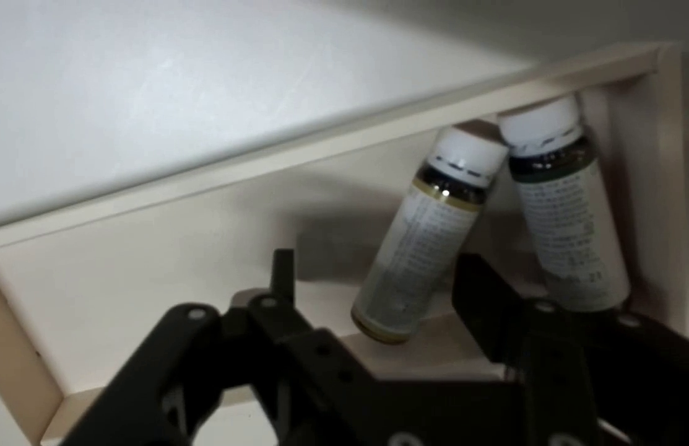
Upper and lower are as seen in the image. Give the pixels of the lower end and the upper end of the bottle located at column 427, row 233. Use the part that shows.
column 373, row 338 and column 484, row 121
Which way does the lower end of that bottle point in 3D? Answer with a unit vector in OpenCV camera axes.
(-0.38, 0.87, 0.31)
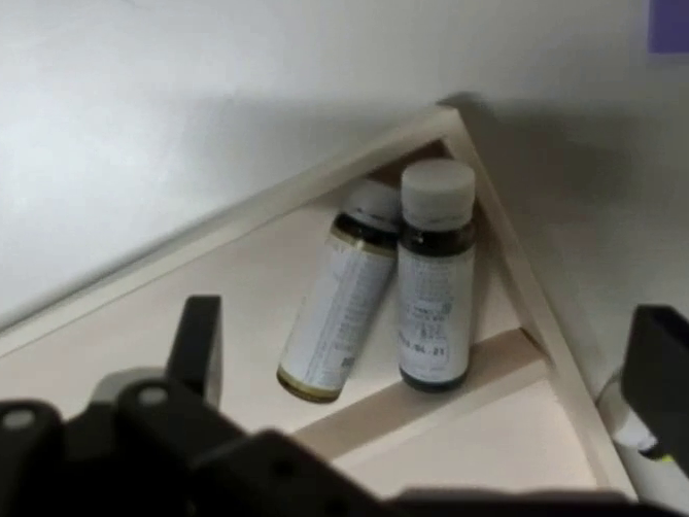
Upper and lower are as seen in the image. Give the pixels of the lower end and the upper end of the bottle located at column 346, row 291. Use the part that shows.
column 306, row 399 and column 385, row 185
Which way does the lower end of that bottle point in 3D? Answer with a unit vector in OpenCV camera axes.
(-0.33, 0.92, 0.22)
